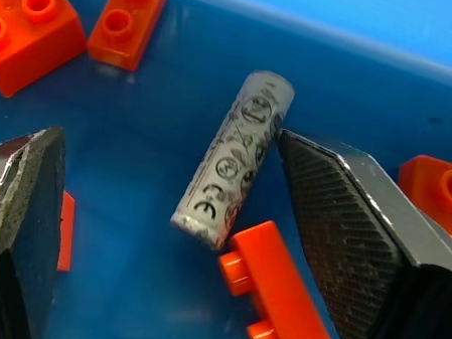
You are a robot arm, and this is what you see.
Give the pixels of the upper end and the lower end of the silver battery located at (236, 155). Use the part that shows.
(276, 74) and (195, 237)
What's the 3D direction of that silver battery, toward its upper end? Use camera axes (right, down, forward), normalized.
(0.44, -0.86, 0.25)
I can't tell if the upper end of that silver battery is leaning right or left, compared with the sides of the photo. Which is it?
right
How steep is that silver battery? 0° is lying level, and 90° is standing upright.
1 degree
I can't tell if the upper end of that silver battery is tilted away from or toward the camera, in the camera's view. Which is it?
away from the camera
